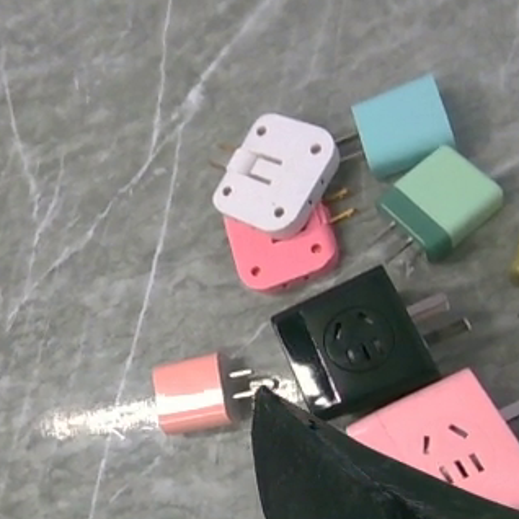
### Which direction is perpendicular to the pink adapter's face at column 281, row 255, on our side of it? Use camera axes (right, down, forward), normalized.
x=-0.31, y=-0.26, z=-0.92

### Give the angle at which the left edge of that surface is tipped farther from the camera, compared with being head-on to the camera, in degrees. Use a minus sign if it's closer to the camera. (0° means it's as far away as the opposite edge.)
17

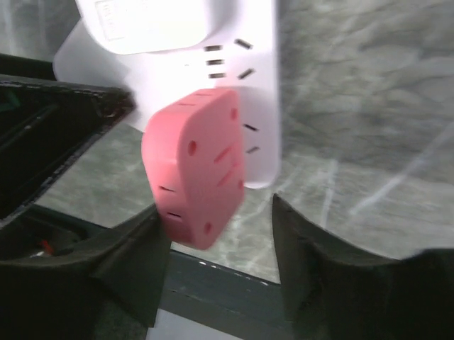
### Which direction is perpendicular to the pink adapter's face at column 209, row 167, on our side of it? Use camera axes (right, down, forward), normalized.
x=0.88, y=0.16, z=-0.45

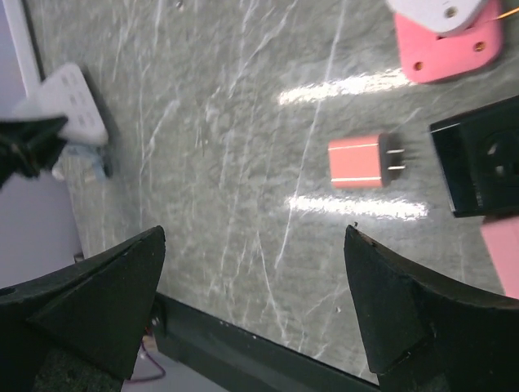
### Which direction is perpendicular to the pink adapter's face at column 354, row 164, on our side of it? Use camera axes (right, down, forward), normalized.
x=-0.65, y=0.21, z=-0.73

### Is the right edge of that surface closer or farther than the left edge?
closer

